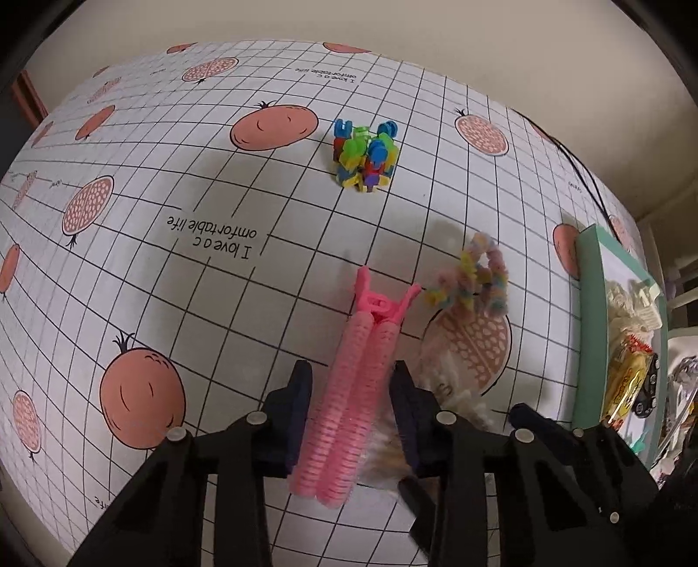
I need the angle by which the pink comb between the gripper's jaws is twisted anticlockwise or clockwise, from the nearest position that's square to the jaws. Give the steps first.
Ends: upper (391, 273); lower (312, 500)
Axis, lower to upper (right, down, forward): [0.32, -0.88, 0.35]
Fingers: [-0.02, -0.21, 0.98]
Result: 22 degrees clockwise

